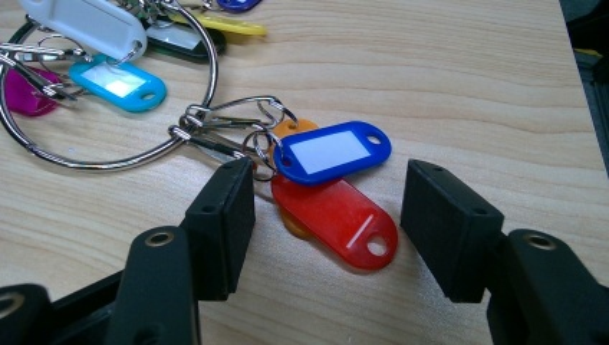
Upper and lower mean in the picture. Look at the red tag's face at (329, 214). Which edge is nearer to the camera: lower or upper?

lower

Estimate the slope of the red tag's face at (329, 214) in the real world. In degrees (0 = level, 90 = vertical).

2 deg

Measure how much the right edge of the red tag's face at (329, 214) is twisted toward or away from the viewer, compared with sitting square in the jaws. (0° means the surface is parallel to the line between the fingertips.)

toward by 1 deg

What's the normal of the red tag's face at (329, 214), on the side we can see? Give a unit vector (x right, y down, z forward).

(-0.01, -0.47, -0.88)

